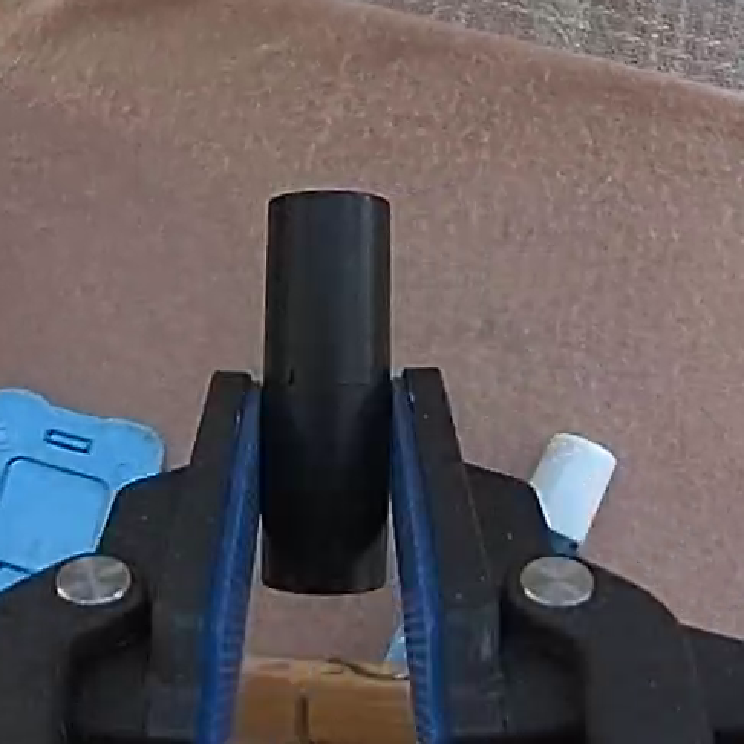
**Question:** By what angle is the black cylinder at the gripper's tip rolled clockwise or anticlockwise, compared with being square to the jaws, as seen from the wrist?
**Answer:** 0°

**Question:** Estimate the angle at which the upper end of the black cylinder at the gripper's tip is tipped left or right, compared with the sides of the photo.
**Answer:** 0°

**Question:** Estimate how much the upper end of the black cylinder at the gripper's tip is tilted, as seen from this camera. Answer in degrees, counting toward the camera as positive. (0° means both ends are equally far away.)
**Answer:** -4

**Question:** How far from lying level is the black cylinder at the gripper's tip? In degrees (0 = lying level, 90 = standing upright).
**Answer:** 5°

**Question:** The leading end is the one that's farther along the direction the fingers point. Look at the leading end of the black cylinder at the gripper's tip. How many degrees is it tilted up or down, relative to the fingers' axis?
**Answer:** Up by 57°

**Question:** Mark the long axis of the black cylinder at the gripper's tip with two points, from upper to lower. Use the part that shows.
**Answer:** [327, 192] and [325, 594]

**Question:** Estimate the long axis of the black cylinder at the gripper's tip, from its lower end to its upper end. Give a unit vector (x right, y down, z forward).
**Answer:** [-0.01, -1.00, 0.09]

